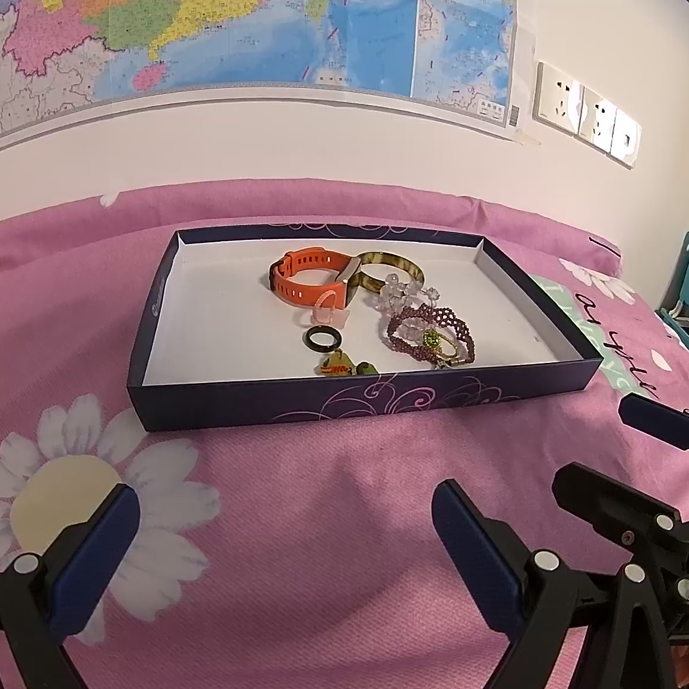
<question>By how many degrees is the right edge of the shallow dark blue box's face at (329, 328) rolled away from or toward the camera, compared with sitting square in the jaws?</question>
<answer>1 deg away</answer>
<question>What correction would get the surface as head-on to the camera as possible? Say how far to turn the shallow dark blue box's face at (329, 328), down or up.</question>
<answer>turn it 52 deg down</answer>
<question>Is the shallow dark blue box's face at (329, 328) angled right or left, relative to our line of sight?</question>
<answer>right</answer>
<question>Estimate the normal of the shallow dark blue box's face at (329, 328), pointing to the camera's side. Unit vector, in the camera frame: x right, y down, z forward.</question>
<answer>[0.15, -0.75, -0.64]</answer>
